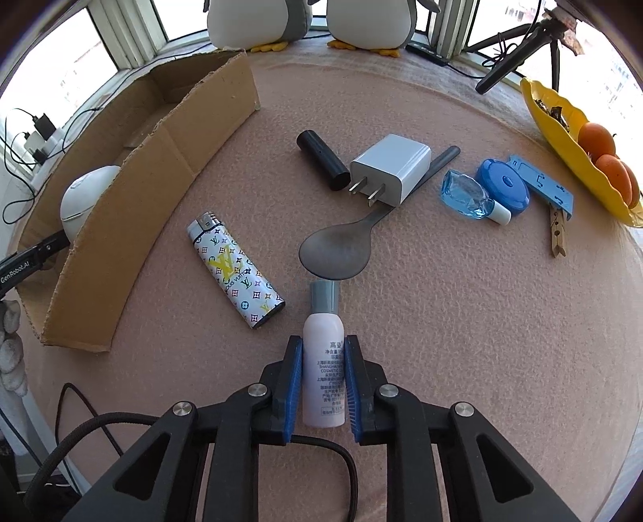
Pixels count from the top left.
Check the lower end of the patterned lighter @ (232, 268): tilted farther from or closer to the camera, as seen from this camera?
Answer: Closer
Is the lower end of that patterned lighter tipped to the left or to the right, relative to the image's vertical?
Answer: Right
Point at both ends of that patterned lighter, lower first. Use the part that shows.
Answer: (270, 318) and (198, 217)
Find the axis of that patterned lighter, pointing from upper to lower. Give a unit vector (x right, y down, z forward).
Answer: [0.65, 0.70, -0.30]
